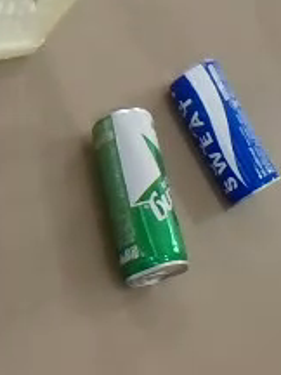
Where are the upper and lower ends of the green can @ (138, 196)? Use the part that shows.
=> (119, 109) and (160, 281)
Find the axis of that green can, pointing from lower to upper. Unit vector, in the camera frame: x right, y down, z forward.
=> [-0.23, -0.92, 0.31]
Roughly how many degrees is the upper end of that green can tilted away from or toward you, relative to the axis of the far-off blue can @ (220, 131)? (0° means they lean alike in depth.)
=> 12° away
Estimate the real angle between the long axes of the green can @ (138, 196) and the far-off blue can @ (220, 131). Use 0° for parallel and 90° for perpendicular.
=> 19°
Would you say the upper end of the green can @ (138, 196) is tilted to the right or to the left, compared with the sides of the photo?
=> Left
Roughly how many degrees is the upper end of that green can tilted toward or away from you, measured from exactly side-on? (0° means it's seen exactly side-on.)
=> 18° away
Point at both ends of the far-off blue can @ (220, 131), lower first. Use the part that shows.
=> (254, 193) and (188, 69)
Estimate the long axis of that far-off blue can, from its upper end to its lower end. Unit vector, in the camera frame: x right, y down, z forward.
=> [0.49, 0.87, -0.11]
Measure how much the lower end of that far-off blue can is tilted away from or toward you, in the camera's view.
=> 7° toward
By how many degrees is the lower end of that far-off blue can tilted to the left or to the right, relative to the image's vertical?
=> 28° right
